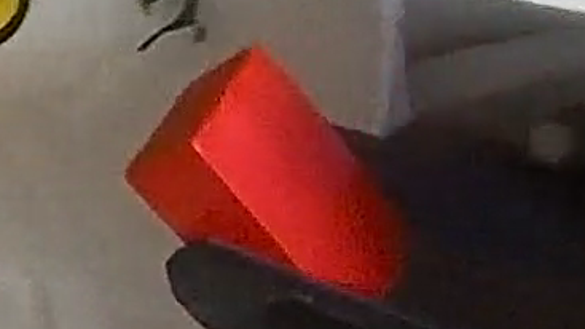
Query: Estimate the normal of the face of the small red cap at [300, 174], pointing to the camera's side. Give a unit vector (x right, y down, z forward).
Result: (0.61, -0.20, -0.76)
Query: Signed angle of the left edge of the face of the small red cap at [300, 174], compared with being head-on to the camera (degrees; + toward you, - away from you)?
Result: 39
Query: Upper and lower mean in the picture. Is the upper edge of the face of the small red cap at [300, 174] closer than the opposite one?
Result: nope
